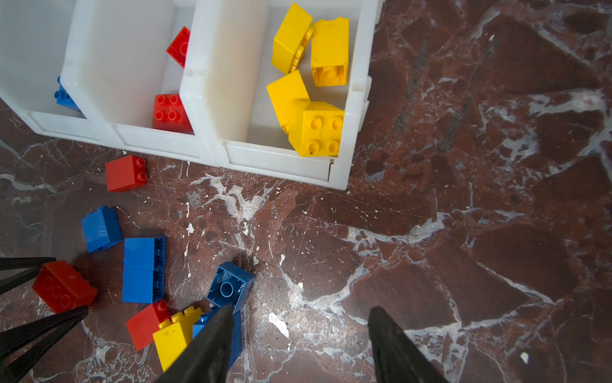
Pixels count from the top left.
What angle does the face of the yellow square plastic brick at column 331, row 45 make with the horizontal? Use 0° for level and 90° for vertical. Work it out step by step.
Normal (right, down, forward): [-0.14, -0.06, -0.99]
Up: [-0.17, -0.08, -0.98]
Result: 2°
